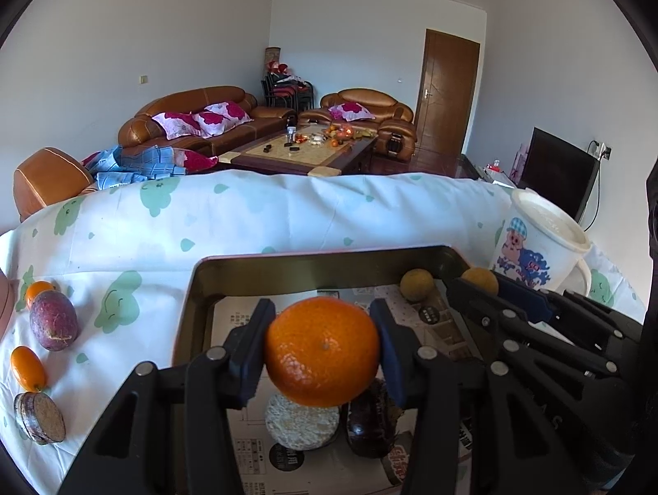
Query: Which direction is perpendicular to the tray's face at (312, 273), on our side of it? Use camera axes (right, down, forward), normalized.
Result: [0.19, 0.69, -0.69]
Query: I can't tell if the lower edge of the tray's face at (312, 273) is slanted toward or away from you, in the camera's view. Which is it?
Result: away from me
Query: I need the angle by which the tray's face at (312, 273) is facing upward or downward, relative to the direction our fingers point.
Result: 28 degrees downward
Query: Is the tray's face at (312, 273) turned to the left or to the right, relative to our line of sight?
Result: to the right
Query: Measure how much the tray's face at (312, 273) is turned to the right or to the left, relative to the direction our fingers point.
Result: 11 degrees to the right
